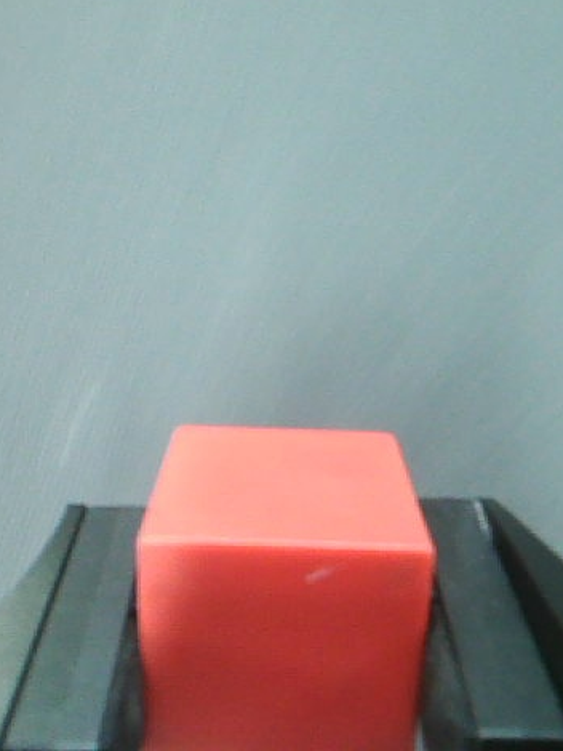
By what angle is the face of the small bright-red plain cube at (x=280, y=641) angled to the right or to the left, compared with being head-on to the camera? 2° right
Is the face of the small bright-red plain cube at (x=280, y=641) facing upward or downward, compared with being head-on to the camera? down
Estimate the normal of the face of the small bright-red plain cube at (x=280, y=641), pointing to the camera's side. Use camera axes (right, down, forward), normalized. (0.03, 0.39, -0.92)
